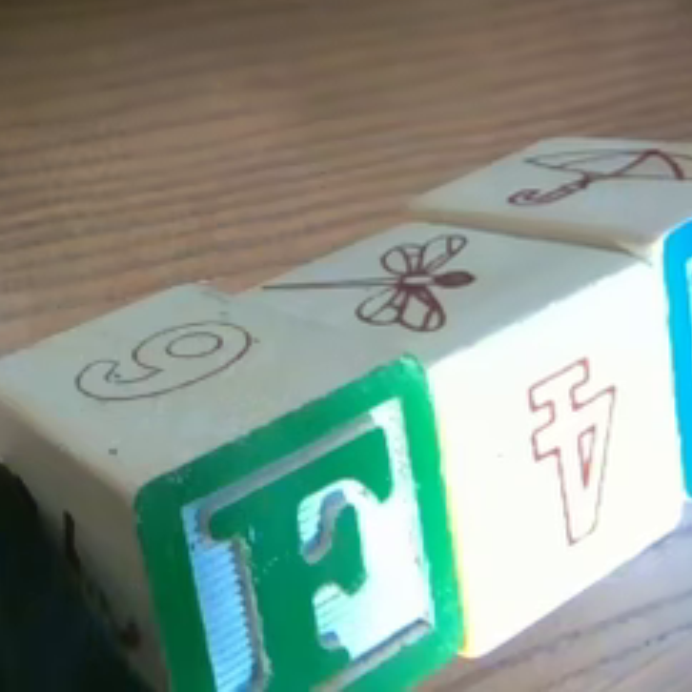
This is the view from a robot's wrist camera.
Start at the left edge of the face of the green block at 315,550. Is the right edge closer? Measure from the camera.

no

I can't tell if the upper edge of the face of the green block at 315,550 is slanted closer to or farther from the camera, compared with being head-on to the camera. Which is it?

closer

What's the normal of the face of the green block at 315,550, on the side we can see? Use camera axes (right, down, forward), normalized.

[0.68, 0.21, -0.70]

